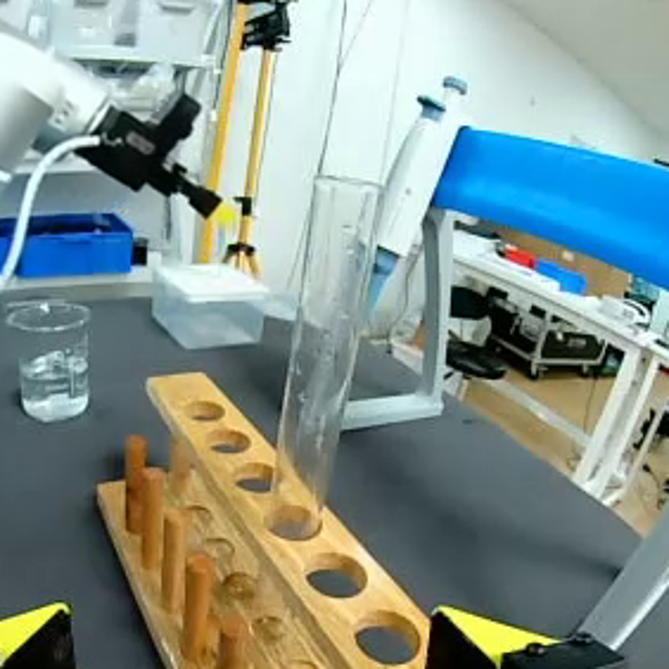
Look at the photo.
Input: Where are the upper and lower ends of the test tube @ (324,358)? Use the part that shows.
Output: (354,179) and (289,538)
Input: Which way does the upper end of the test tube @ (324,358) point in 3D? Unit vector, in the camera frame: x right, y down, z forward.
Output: x=0.18, y=-0.94, z=-0.28
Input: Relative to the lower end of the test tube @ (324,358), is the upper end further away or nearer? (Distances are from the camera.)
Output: nearer
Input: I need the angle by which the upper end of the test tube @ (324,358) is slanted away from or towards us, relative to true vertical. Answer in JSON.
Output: {"direction": "away", "degrees": 2}
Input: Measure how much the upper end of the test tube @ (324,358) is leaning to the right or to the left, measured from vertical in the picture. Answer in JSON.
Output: {"direction": "right", "degrees": 10}
